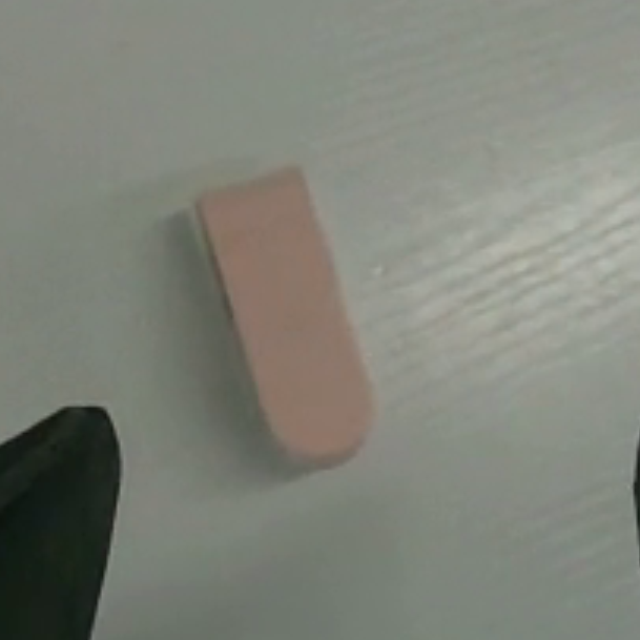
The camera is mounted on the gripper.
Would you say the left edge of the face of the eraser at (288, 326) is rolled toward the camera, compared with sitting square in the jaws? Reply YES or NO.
YES
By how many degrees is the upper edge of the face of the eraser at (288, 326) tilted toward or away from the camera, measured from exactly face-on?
Away from the camera by 17°
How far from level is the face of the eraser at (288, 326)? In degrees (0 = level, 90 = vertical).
13°
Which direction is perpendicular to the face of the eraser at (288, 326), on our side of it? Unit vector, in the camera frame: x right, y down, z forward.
(0.10, -0.29, -0.95)
